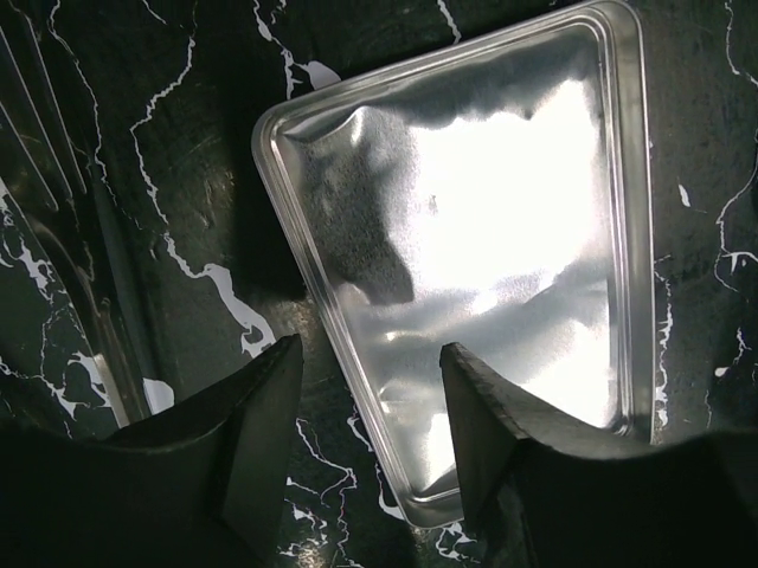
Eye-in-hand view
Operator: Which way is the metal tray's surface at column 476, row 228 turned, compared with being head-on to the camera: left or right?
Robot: right
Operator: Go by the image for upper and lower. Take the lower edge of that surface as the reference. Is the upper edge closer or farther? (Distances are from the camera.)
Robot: closer
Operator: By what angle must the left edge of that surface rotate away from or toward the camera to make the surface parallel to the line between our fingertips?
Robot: turn it away from the camera by 7°
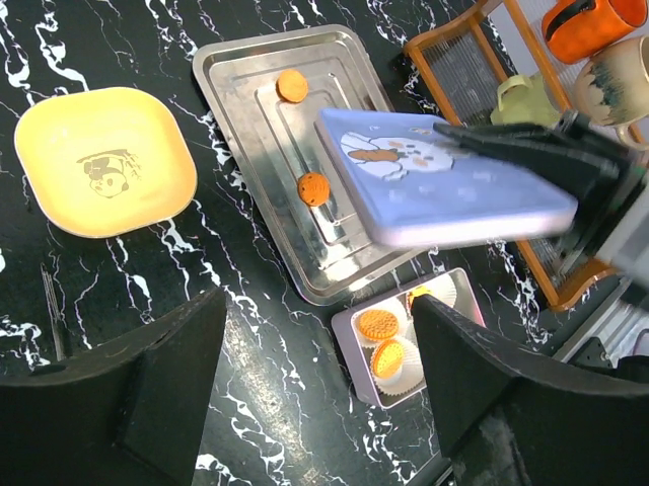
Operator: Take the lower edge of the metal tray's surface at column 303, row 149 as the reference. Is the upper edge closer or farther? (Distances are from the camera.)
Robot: farther
